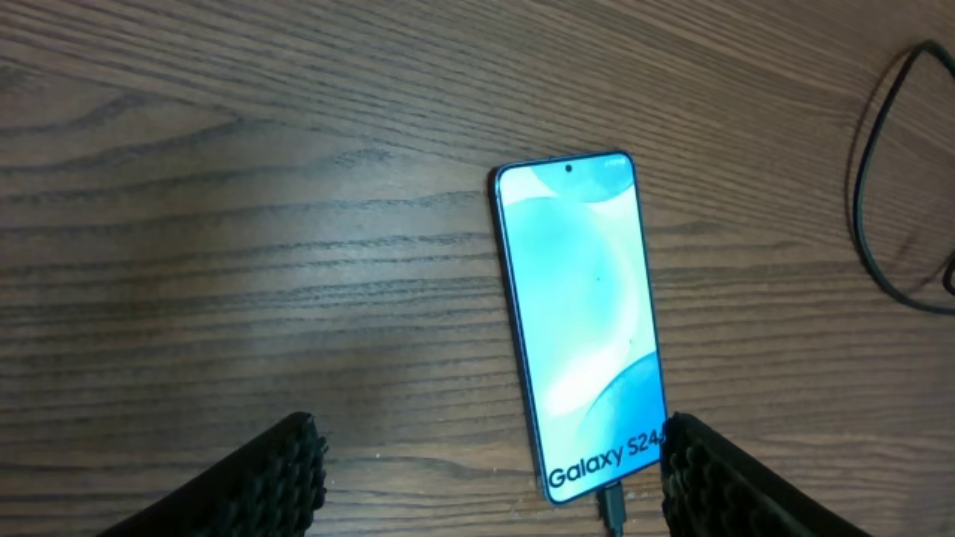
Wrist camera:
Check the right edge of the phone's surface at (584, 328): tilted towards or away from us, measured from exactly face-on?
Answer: Away
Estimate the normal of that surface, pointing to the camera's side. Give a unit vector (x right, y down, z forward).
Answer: x=0.35, y=0.04, z=-0.94
